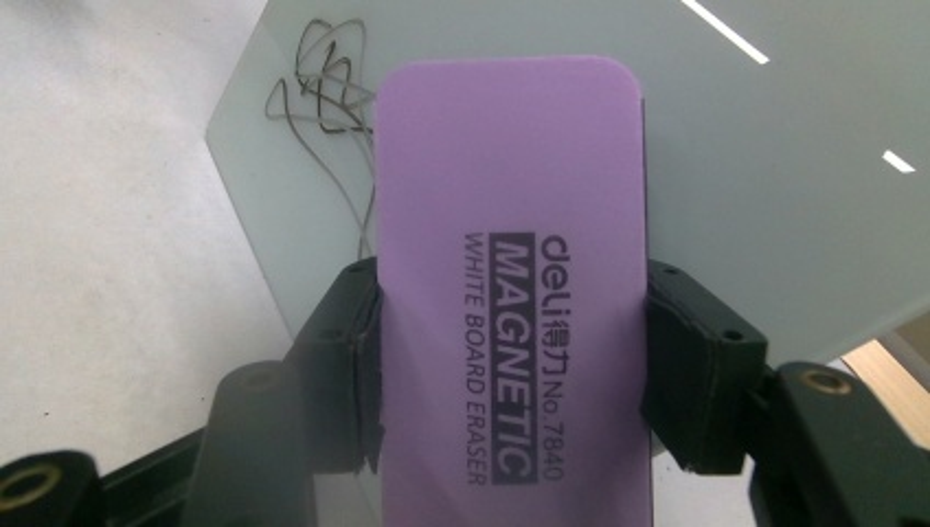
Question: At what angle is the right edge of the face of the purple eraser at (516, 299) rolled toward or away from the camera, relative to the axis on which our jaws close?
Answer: 5° toward the camera.

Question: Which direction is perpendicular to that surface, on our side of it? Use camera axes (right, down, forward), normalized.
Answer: [-0.08, 0.01, -1.00]

